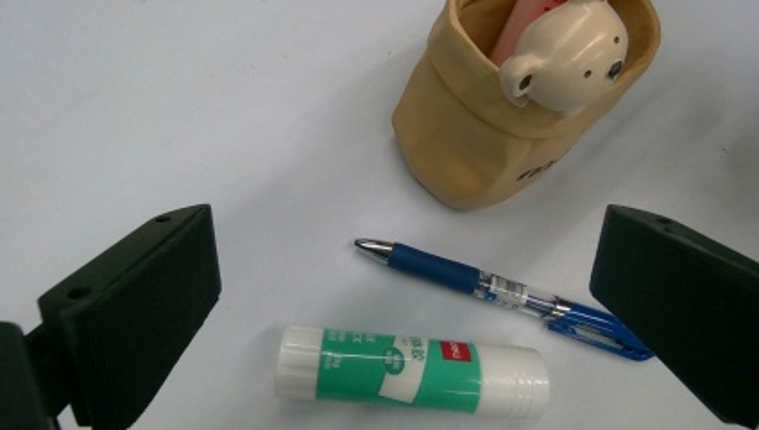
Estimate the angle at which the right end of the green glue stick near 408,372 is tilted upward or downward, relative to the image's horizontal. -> down by 6 degrees
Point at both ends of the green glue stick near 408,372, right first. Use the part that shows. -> 548,386 and 278,359
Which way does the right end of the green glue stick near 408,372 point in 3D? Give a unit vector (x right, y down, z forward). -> (0.99, 0.13, 0.06)
